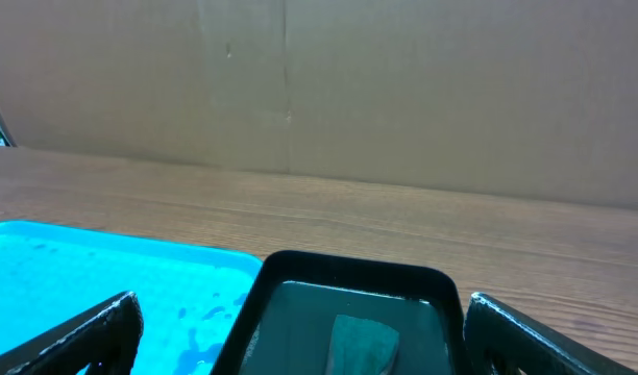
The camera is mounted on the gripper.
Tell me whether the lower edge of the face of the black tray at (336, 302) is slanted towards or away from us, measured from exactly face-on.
towards us
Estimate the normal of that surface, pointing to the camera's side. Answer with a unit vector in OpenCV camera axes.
(0.02, -0.90, -0.43)
